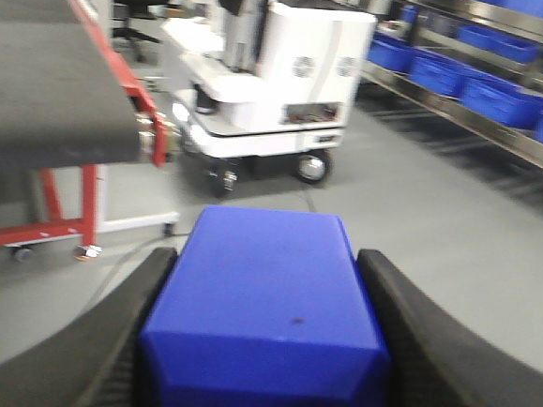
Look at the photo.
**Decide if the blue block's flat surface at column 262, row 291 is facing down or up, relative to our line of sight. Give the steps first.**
Normal (right, down, forward): x=0.08, y=-0.91, z=-0.41
Result: up

